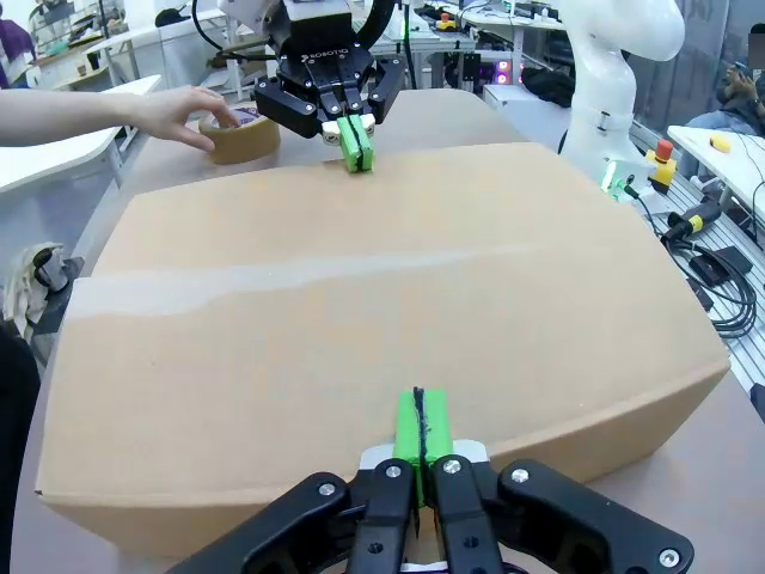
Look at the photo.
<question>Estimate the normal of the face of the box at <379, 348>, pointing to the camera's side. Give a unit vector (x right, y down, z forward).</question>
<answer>[-0.01, -0.69, -0.72]</answer>
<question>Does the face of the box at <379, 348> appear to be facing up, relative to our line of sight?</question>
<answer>yes</answer>
